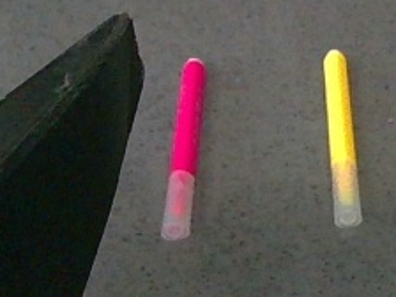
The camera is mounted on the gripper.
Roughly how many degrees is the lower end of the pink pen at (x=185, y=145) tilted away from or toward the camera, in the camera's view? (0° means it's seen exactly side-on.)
37° toward the camera.
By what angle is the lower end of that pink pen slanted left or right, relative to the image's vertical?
7° left.
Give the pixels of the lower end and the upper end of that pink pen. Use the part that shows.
(x=174, y=239) and (x=195, y=59)
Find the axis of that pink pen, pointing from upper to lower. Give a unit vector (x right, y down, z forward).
x=-0.05, y=0.80, z=-0.60
